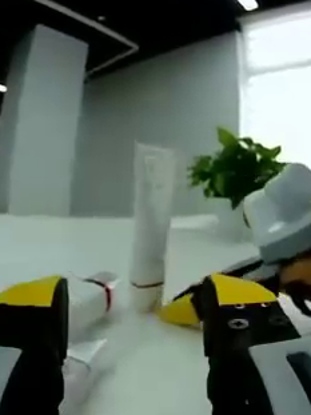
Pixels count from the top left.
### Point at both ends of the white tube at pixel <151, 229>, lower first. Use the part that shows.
<144, 311> and <156, 145>

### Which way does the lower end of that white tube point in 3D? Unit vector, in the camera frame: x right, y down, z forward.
x=-0.06, y=1.00, z=0.03

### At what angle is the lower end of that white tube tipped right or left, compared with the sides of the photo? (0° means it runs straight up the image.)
Left by 4 degrees

